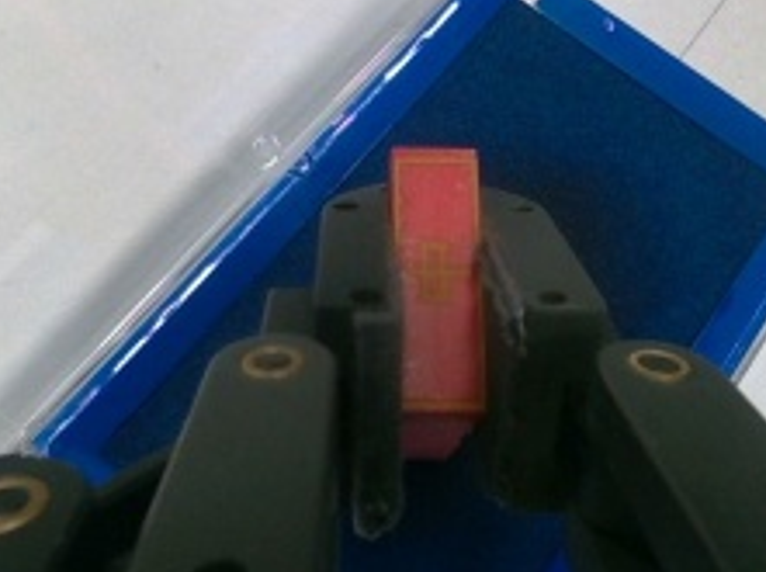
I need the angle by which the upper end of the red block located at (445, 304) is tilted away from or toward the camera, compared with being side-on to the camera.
17 deg away
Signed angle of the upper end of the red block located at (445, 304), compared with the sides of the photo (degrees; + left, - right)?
3
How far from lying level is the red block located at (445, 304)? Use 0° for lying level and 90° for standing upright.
2 deg
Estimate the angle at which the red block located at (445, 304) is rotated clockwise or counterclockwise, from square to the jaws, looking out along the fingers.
2 deg counterclockwise
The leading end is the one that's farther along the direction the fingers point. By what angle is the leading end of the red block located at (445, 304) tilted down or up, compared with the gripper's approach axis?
57 deg up
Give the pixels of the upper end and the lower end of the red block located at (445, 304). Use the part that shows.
(436, 148) and (454, 459)
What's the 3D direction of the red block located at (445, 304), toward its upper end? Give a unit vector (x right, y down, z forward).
[-0.04, -0.95, 0.31]
